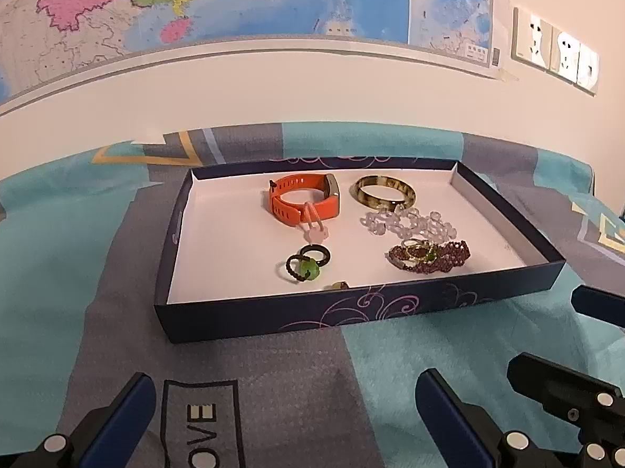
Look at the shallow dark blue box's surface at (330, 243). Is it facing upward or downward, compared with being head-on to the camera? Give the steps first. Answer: Normal (right, down, forward): [0.04, -0.82, -0.58]
Result: Upward
